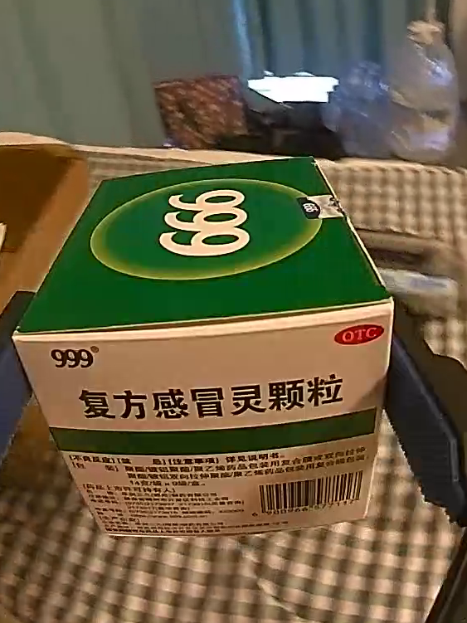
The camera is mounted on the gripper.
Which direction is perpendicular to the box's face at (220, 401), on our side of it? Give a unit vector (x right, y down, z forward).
[0.03, 0.54, -0.84]

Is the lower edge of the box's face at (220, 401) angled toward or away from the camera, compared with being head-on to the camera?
away

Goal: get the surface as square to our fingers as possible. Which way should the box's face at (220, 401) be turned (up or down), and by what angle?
turn it 2 degrees up

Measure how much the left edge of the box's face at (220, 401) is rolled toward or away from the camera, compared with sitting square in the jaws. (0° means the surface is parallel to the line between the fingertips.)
1 degree away

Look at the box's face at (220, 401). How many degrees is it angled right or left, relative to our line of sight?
0 degrees

